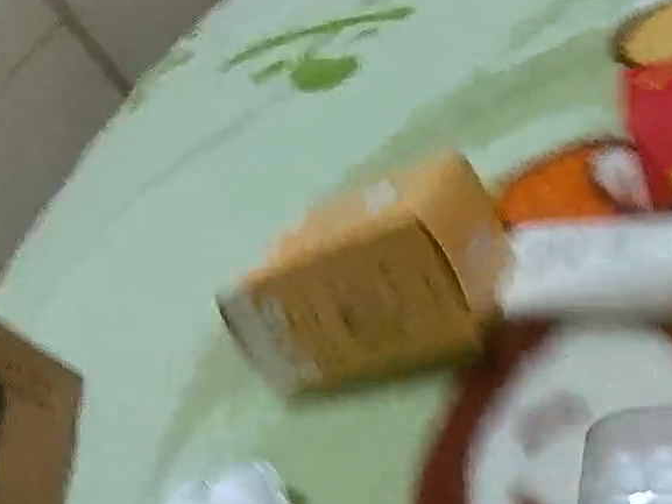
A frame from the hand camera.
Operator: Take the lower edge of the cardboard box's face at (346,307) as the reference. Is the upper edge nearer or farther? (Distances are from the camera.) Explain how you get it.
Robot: Normal (right, down, forward): x=-0.44, y=0.38, z=-0.82
Result: Nearer.
